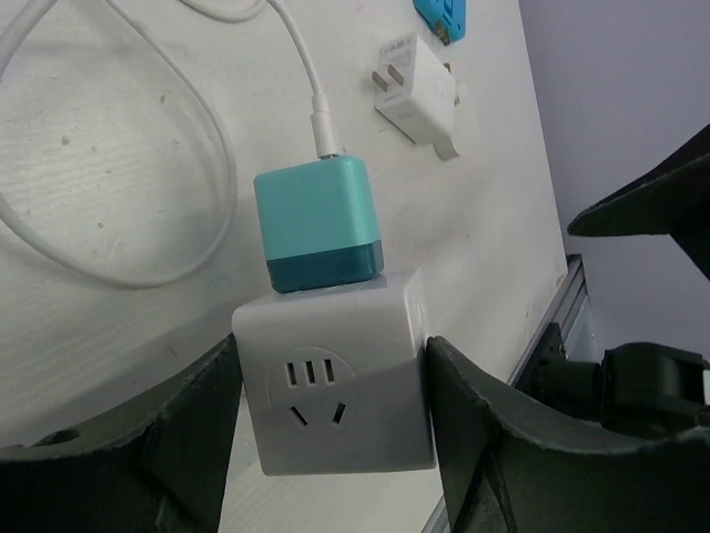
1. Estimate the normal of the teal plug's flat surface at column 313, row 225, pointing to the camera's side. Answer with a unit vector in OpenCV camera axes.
[-0.18, 0.04, -0.98]
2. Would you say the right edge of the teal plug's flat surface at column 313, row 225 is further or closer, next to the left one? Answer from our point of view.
Closer
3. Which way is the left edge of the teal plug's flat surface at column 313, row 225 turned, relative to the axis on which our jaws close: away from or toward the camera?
Away
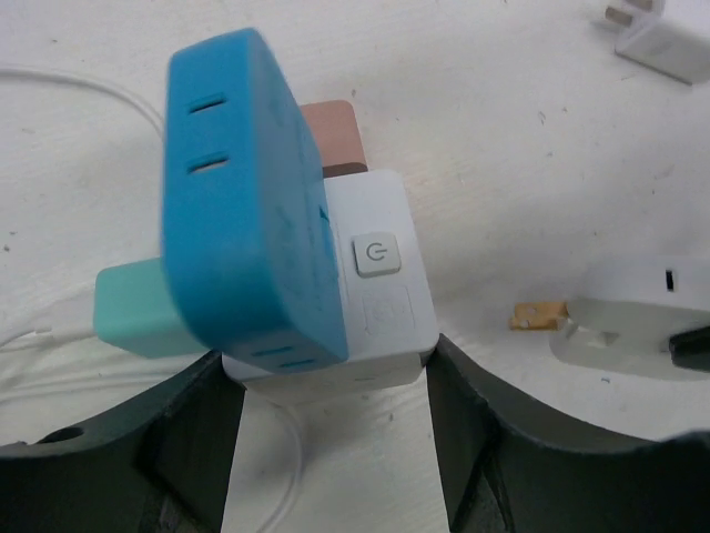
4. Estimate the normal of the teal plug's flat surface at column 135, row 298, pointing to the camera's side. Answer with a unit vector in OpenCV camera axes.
[0.00, -0.33, -0.94]
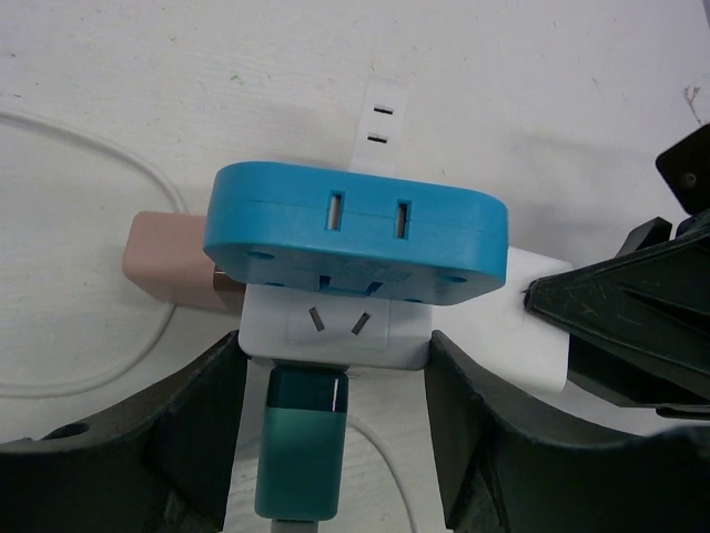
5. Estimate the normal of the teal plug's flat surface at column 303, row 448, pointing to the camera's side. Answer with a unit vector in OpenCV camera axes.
[0.23, -0.21, -0.95]
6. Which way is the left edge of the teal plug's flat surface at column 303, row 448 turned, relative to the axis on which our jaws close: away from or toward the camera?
Toward
